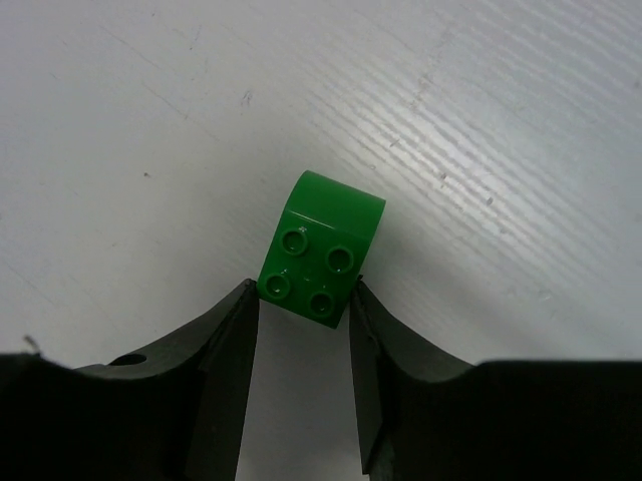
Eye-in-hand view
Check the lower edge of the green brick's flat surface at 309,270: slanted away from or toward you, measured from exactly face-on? away
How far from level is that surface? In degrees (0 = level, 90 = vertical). 4°
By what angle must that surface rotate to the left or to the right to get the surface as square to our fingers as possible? turn it right by 9°
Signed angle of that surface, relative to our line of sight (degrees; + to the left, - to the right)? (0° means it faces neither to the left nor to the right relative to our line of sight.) 9
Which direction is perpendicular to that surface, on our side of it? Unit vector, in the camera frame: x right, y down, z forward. (-0.12, 0.15, -0.98)
